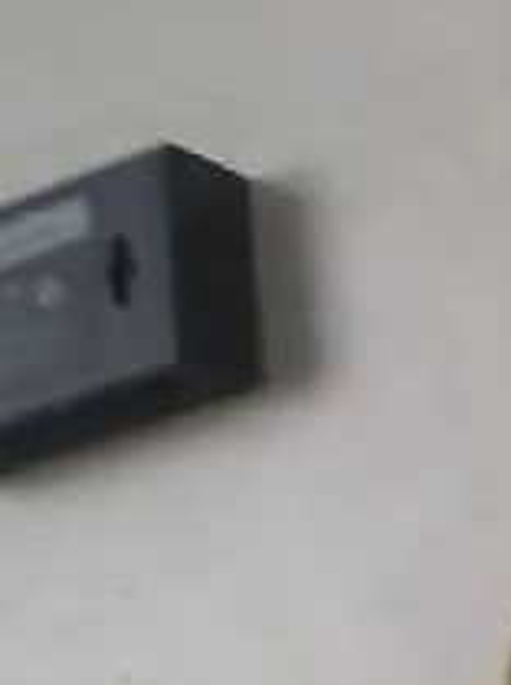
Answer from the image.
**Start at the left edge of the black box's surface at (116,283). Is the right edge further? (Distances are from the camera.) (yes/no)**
No

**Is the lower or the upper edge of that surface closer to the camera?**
The lower edge

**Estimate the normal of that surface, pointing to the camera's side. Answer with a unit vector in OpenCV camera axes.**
(-0.59, -0.26, -0.76)

